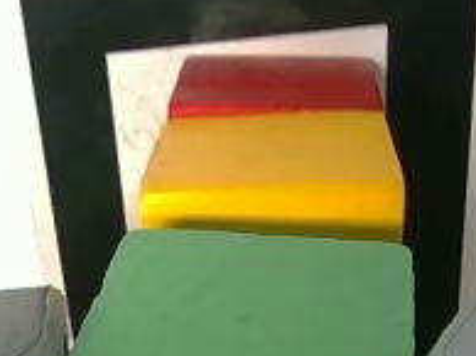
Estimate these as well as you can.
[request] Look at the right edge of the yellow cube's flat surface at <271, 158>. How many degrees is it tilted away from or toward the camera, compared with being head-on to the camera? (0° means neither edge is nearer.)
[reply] 2° toward.
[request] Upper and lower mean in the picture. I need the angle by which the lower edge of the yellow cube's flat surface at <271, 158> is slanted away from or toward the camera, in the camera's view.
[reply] 70° toward.
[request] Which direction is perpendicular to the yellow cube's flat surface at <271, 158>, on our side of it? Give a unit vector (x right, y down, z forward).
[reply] (-0.02, -0.93, -0.36)
